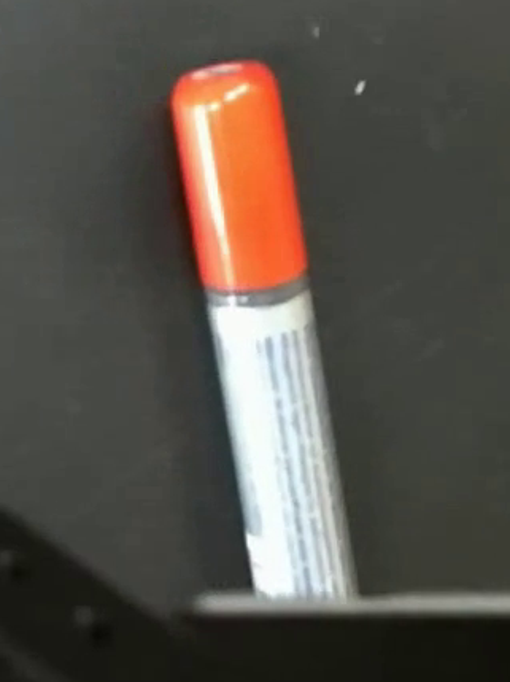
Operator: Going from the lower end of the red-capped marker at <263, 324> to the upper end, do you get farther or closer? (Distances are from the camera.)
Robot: closer
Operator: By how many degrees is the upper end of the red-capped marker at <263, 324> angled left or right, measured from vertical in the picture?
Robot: 9° left
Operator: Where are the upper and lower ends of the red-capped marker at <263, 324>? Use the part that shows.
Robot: <222, 64> and <306, 600>
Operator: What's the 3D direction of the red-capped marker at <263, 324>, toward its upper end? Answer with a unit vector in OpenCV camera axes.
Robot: x=-0.14, y=-0.92, z=-0.37
